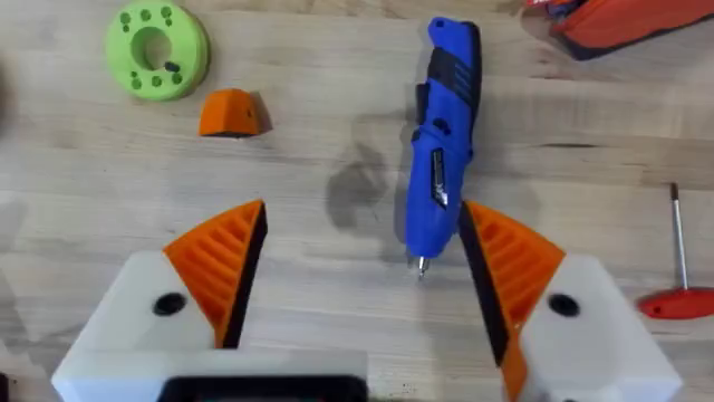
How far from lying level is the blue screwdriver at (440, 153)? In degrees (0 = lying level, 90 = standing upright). 3 deg
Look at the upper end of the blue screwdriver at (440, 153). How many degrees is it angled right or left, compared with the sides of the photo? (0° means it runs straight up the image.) Right by 9 deg
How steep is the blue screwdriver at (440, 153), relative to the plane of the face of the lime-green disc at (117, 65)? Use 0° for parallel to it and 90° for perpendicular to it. 3 deg
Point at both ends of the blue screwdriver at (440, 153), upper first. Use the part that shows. (462, 19) and (420, 277)
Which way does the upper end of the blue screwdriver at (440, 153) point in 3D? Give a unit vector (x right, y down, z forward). (0.14, -0.98, -0.10)
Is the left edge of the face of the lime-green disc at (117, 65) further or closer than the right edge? Further
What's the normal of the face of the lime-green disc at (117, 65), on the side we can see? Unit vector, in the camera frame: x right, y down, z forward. (-0.08, 0.14, -0.99)
